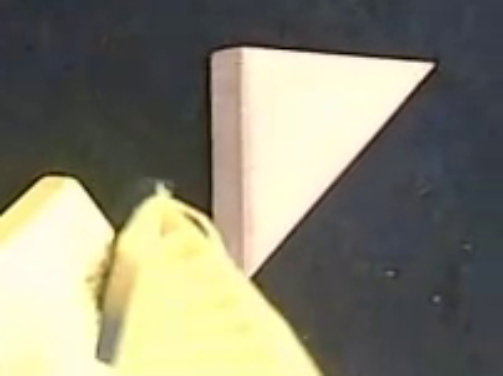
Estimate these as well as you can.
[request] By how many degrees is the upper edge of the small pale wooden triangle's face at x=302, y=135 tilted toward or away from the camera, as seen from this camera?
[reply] Away from the camera by 2°.
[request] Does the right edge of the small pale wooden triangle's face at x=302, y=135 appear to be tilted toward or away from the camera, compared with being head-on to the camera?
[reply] Away from the camera.
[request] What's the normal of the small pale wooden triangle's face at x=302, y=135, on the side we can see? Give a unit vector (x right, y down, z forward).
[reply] (0.69, 0.01, -0.73)
